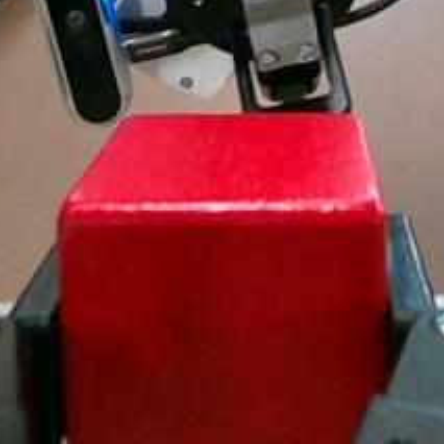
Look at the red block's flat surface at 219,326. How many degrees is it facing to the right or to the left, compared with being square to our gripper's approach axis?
0°
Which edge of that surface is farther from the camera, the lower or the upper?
lower
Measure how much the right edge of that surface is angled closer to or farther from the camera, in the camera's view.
closer by 5°
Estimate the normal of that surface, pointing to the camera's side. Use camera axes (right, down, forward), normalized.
x=-0.08, y=0.35, z=-0.93
